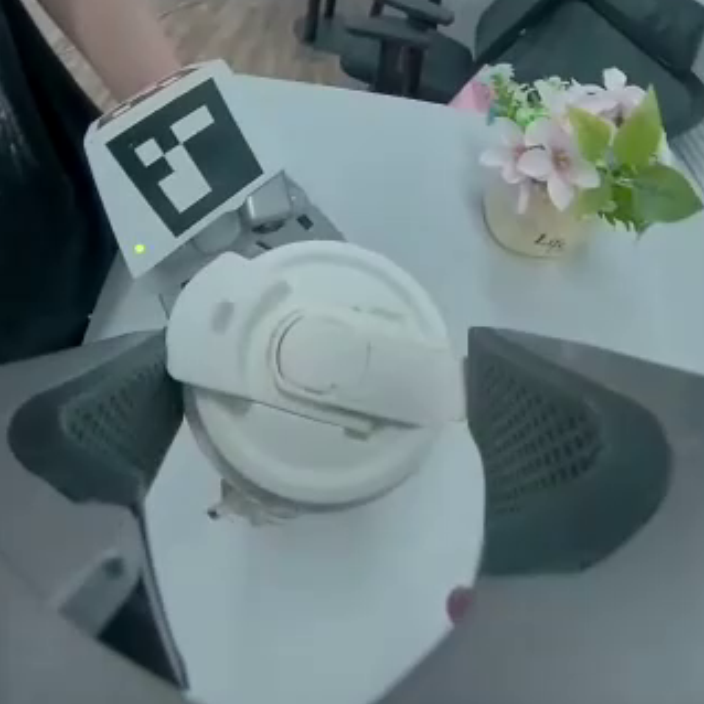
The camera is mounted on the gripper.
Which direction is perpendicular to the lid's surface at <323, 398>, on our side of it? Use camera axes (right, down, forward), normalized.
(0.11, 0.05, -0.99)

